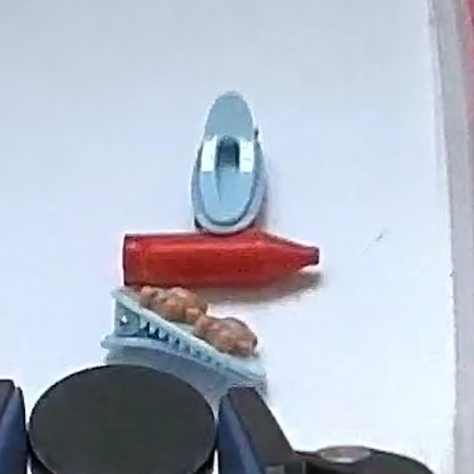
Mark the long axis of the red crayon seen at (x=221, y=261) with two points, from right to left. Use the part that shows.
(x=319, y=261) and (x=123, y=260)
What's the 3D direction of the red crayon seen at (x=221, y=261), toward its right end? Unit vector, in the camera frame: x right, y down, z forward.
[0.99, 0.00, -0.15]
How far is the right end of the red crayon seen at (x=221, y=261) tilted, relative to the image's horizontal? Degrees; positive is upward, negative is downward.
0
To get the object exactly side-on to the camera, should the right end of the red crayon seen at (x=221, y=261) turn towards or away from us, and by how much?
Turn it away from us by 10 deg
